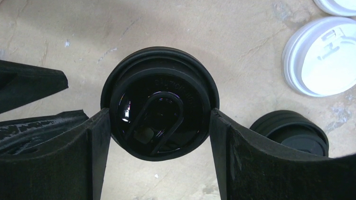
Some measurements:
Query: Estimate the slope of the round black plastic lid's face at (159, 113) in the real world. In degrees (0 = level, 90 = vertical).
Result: 2 deg.
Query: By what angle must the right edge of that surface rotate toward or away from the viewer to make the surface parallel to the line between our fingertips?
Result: Turn it 1 deg toward the viewer.
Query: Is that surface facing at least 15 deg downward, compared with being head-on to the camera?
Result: Yes.
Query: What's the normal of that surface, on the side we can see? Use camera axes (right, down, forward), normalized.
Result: (0.08, 0.34, -0.94)
